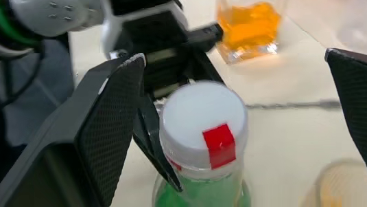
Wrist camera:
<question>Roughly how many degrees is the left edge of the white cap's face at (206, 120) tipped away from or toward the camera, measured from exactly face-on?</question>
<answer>Away by 2°</answer>
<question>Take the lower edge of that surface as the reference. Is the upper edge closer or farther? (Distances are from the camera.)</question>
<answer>Farther</answer>
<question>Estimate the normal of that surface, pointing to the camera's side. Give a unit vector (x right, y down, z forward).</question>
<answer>[-0.10, -0.57, -0.82]</answer>
